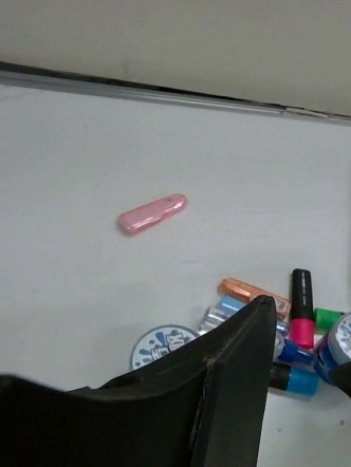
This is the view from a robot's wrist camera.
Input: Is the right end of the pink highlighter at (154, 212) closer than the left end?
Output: No.
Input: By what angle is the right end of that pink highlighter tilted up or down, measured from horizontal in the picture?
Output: 24 degrees up.
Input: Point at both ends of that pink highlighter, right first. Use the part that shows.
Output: (186, 198) and (120, 228)
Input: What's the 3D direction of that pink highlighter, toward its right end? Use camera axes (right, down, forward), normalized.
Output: [0.79, -0.43, 0.43]
